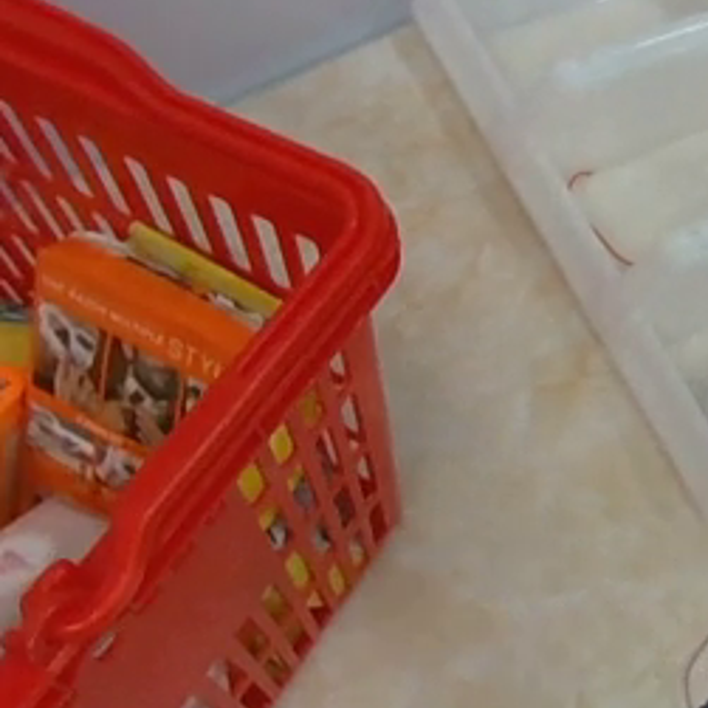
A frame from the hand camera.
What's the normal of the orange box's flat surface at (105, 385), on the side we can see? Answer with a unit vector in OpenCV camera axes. [-0.62, 0.30, -0.73]
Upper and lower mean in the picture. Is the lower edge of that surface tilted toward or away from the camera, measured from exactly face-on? Away
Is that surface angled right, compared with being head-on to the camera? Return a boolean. False
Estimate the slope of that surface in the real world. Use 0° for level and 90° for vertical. 52°
